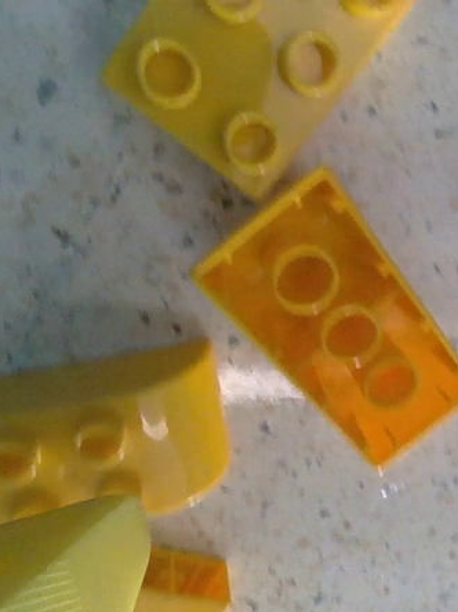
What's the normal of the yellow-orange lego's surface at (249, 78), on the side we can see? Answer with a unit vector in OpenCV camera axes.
[0.06, 0.37, -0.93]
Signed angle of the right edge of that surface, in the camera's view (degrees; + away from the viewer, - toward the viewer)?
5
